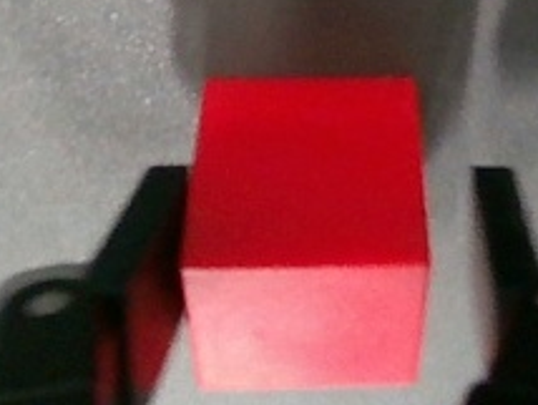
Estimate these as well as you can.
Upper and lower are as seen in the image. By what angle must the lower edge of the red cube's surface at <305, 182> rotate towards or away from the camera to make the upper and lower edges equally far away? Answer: turn it away from the camera by 36°
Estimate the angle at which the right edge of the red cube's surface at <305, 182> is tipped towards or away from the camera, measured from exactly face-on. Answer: towards the camera by 1°
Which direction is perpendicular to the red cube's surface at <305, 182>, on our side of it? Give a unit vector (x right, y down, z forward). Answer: (-0.04, -0.57, -0.82)
